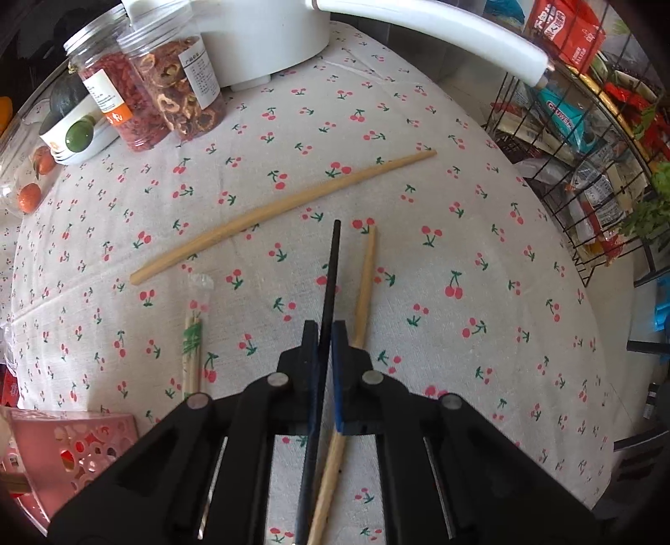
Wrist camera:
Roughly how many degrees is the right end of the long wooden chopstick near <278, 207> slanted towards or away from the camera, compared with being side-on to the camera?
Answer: Away from the camera by 5°.
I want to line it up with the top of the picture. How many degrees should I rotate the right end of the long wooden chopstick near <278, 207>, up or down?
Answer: Turn it down by 23°.
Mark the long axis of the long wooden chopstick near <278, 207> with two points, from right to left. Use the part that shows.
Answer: <436, 152> and <130, 281>
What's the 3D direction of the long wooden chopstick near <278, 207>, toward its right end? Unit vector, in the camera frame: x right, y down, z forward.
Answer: (0.90, -0.41, 0.16)
